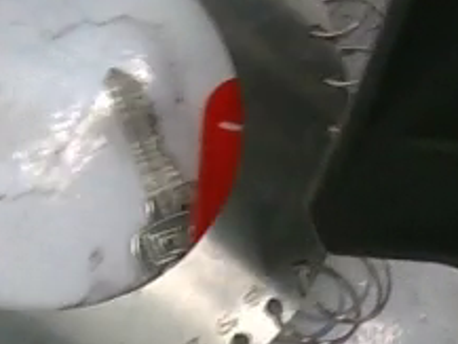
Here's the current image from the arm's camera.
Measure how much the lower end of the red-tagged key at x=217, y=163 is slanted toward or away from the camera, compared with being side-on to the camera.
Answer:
14 degrees toward.
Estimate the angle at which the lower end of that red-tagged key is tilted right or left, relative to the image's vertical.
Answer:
10 degrees left.
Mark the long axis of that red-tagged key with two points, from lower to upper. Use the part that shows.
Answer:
x=202, y=243 and x=232, y=80
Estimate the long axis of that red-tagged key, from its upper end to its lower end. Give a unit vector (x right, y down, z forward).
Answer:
[-0.20, 0.95, -0.23]
